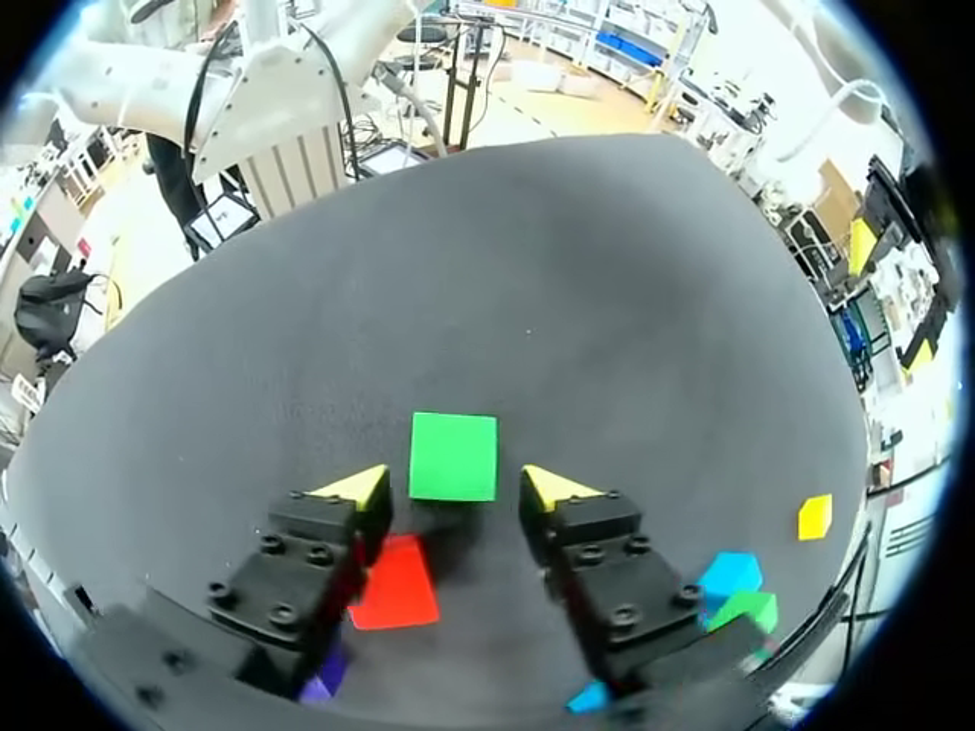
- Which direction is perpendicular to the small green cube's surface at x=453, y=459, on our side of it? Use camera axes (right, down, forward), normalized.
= [0.19, -0.36, -0.91]
